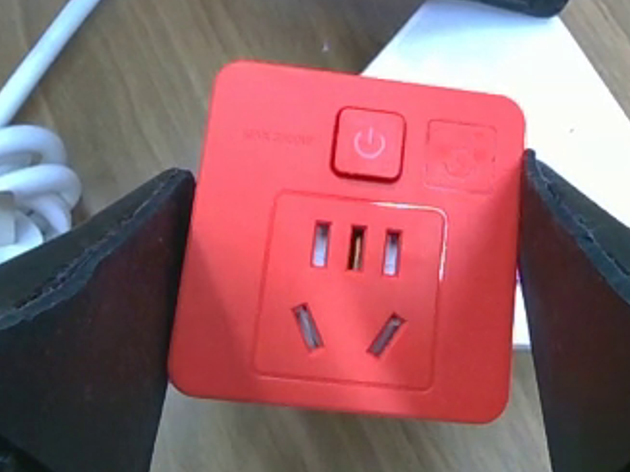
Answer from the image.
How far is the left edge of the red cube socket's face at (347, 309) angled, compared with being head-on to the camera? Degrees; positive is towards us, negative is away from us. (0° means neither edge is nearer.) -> 4
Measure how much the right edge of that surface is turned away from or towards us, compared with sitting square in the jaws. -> away by 7°
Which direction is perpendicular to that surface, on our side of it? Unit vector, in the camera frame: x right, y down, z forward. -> (0.03, -0.05, -1.00)
